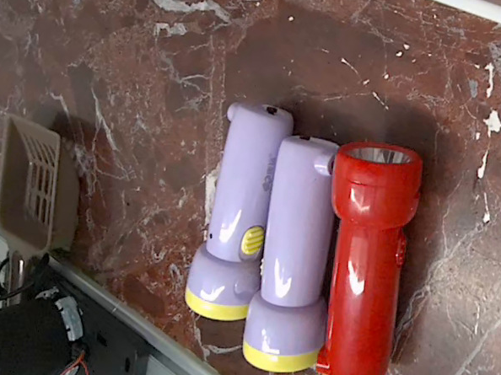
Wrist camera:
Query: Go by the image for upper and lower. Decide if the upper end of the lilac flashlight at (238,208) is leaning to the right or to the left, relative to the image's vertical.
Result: Right.
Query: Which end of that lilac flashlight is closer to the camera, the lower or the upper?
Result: Upper.
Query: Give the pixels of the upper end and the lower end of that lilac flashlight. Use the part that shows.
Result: (258,103) and (217,319)
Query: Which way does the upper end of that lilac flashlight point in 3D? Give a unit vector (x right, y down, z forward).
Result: (0.17, -0.95, -0.27)
